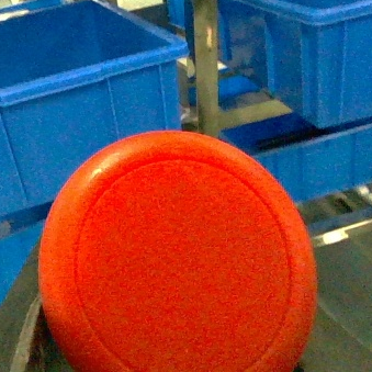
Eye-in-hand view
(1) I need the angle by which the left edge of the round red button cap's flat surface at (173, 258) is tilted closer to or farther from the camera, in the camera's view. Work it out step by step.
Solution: Normal (right, down, forward): x=0.21, y=0.05, z=-0.98
Result: closer to the camera by 11°
